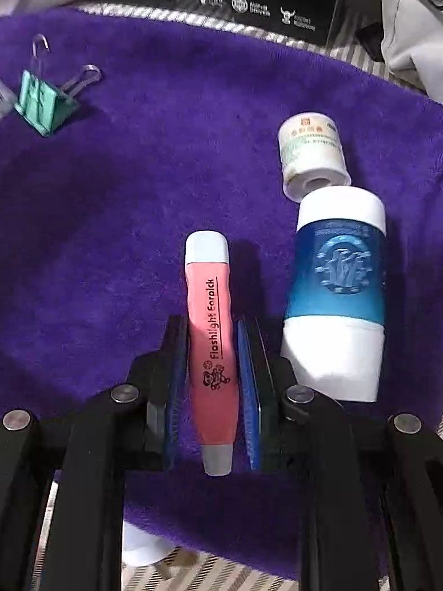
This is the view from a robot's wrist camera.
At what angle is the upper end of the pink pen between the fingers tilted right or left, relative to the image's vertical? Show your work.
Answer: Ends: upper (204, 231); lower (220, 475)
Result: Left by 4°
